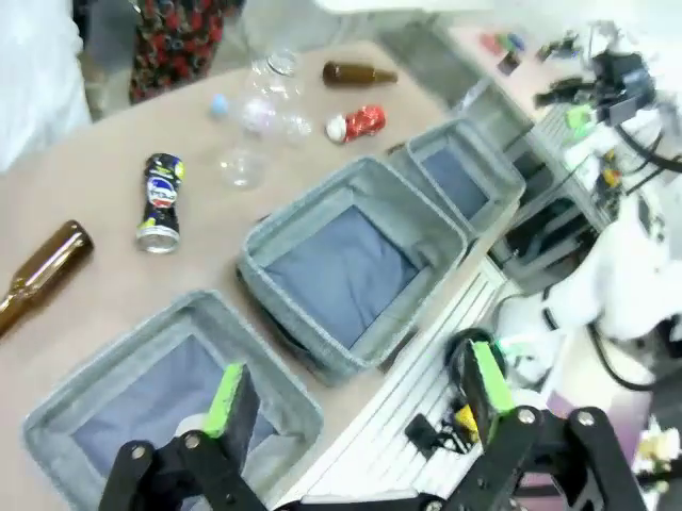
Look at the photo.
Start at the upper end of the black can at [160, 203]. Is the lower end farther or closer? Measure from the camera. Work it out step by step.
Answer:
Ends: lower [158, 252]; upper [164, 153]
Axis, upper to lower (right, down, forward): (0.17, 0.91, -0.38)
Result: closer
